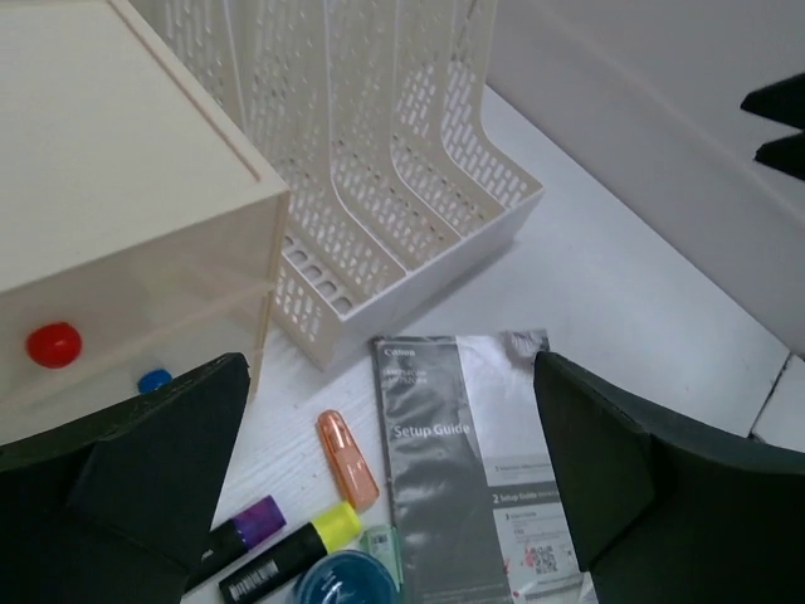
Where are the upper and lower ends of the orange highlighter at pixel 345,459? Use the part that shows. 324,411 and 367,508
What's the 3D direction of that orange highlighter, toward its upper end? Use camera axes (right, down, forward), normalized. [-0.45, -0.78, 0.43]
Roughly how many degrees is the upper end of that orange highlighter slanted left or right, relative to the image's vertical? Left by 24°.
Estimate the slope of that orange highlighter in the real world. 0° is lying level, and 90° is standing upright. 1°.
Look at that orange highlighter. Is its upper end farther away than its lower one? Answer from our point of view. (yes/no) Yes.
